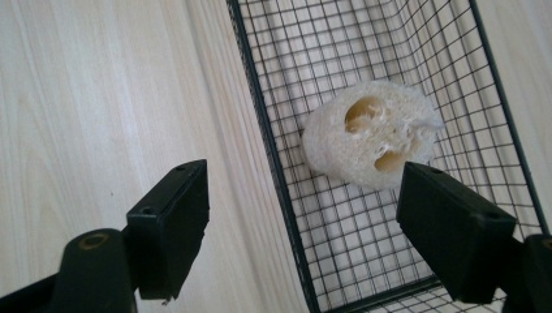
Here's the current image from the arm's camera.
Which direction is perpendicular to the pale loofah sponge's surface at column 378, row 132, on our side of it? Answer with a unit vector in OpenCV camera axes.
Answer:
[-0.07, 0.07, -0.99]
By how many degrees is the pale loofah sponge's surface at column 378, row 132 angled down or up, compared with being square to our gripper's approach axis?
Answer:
up by 13°
